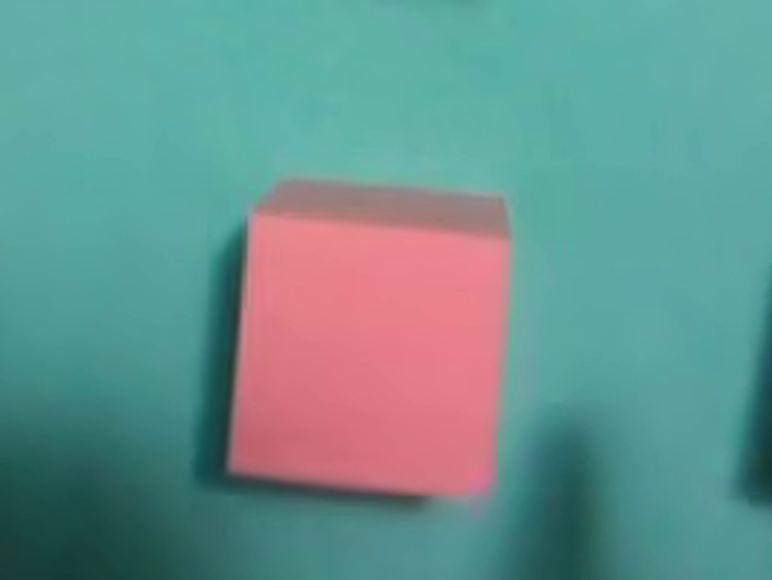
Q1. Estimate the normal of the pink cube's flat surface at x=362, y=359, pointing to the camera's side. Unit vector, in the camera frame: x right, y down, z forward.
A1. x=-0.07, y=0.24, z=-0.97

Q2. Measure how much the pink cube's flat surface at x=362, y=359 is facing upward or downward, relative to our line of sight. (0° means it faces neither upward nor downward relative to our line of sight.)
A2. down by 17°

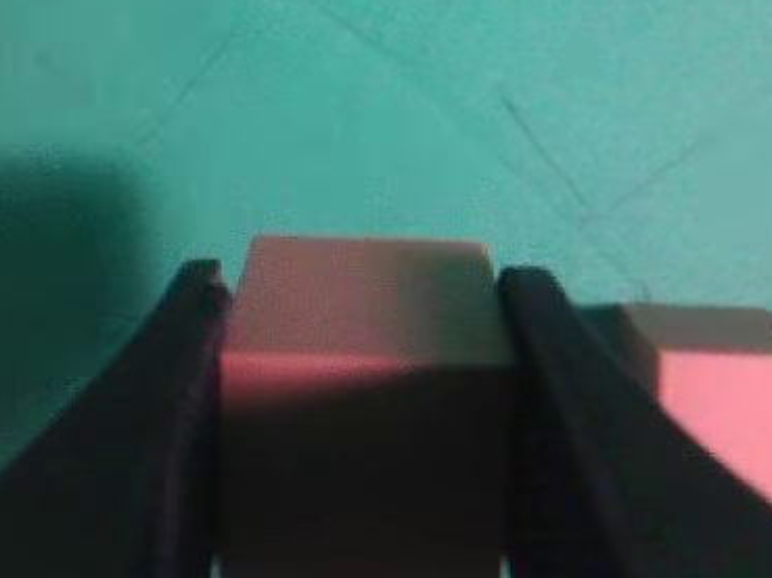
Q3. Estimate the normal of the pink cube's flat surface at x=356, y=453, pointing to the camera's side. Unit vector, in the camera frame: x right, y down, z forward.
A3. x=0.04, y=0.40, z=-0.92

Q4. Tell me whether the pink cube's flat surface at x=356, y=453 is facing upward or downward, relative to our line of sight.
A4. down

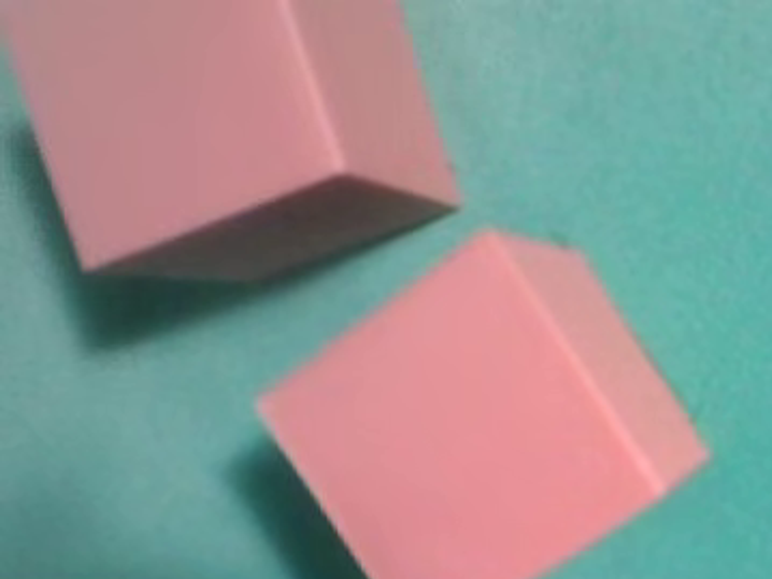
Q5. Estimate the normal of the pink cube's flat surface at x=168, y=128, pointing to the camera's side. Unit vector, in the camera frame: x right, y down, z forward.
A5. x=-0.45, y=-0.03, z=-0.89

